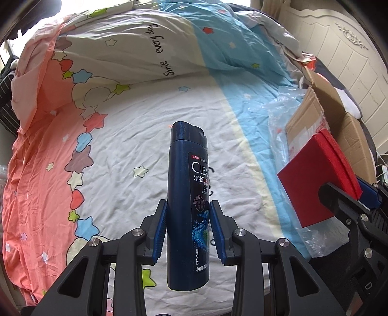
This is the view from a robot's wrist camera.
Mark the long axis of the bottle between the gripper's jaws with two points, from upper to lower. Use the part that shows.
<190, 121> and <186, 291>
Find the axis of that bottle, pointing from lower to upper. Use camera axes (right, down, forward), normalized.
[0.01, -0.91, 0.41]
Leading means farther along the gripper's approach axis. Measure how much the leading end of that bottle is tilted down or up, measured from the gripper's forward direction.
54 degrees up.
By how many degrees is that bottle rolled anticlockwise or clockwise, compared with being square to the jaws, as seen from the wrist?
2 degrees clockwise.
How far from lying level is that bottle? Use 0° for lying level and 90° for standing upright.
3 degrees.
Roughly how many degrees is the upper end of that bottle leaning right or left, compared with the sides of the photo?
2 degrees right.
